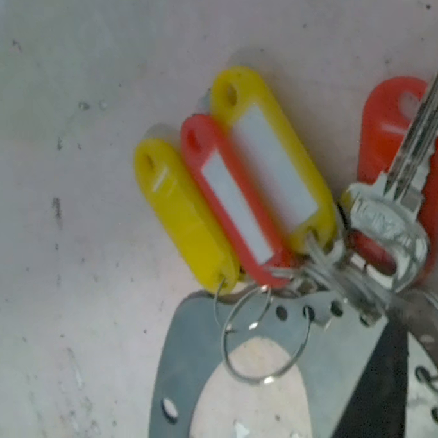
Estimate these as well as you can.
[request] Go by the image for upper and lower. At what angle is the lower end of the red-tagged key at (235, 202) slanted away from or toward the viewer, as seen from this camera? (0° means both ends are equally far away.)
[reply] Toward by 5°.
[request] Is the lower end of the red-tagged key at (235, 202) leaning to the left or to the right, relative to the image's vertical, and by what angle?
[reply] Right by 29°.
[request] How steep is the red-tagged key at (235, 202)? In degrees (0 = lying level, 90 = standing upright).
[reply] 1°.
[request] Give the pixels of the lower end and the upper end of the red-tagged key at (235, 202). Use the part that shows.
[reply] (282, 286) and (188, 117)
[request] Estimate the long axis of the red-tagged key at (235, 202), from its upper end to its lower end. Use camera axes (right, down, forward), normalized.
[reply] (0.50, 0.86, -0.08)
